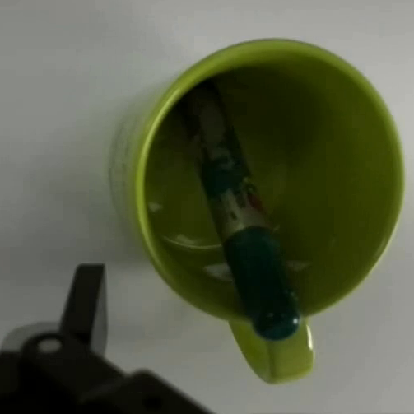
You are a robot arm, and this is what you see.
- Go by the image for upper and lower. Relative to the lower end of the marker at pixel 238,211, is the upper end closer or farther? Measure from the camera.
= Farther
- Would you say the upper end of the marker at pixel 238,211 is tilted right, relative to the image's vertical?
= Nope
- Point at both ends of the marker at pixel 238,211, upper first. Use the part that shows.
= 195,85 and 282,339
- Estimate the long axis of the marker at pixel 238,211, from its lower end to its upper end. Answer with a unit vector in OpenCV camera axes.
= [-0.23, -0.75, 0.62]
